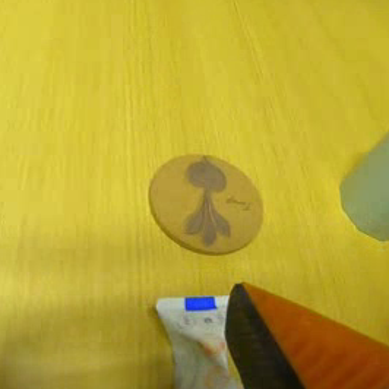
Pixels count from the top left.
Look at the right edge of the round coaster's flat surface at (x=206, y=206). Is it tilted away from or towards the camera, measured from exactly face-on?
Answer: away
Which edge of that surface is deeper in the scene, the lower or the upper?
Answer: upper
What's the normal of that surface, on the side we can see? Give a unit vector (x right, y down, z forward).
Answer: (0.36, -0.53, -0.77)
